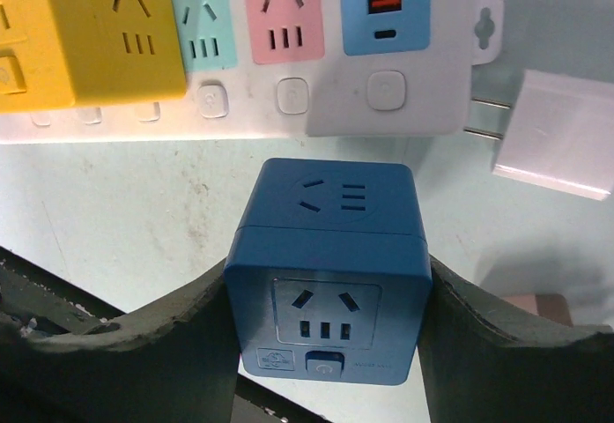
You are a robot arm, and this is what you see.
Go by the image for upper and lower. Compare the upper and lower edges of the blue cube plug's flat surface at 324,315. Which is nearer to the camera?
Upper.
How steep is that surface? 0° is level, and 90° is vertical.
21 degrees.
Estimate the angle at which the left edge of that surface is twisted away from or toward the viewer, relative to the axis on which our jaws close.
3 degrees away.
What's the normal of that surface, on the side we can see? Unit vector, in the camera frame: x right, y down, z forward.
[-0.11, 0.58, -0.81]
